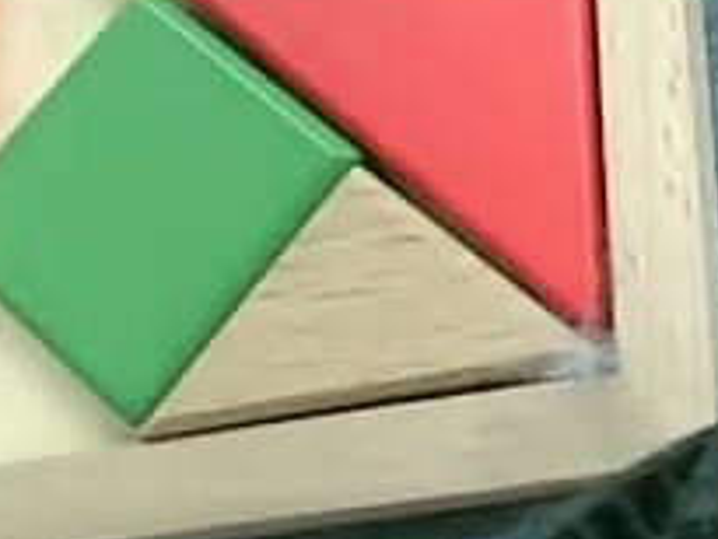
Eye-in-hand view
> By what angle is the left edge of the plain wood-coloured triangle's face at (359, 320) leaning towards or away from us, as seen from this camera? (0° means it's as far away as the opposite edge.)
28 deg away
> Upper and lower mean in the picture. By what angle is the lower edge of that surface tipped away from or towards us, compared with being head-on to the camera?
12 deg towards
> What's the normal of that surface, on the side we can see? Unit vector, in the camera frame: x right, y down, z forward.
(-0.45, -0.22, -0.86)
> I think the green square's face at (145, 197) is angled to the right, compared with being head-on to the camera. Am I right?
no
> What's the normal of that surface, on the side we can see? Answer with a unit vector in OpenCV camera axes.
(-0.47, -0.23, -0.85)
